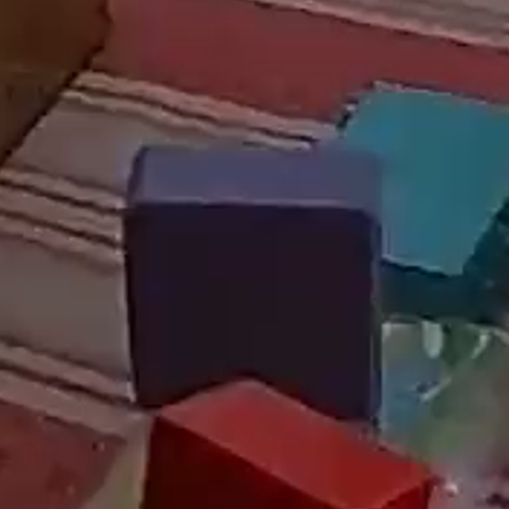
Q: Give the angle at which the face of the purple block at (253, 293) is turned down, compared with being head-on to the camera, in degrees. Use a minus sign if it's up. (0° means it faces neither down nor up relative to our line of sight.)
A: 32
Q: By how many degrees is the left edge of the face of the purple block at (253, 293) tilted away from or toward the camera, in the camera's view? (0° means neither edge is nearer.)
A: away from the camera by 7 deg
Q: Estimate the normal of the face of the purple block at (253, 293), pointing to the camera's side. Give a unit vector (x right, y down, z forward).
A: (-0.11, 0.51, -0.85)
